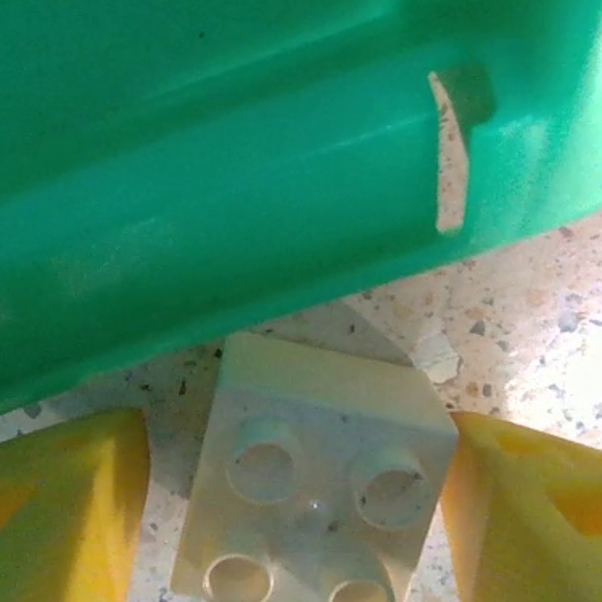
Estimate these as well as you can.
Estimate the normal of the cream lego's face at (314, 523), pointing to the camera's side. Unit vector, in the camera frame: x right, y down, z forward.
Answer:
(0.02, 0.23, -0.97)
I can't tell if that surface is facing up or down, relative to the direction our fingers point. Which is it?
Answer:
Up.
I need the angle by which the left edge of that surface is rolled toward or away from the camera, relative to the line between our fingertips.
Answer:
1° toward.
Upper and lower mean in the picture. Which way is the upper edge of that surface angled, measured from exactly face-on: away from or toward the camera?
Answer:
Toward.
